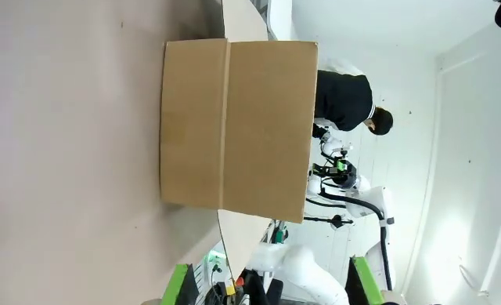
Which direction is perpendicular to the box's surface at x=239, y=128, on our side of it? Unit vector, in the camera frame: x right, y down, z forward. (-0.26, 0.13, -0.96)
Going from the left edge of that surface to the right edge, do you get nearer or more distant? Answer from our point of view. nearer
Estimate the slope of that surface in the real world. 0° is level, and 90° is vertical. 89 deg
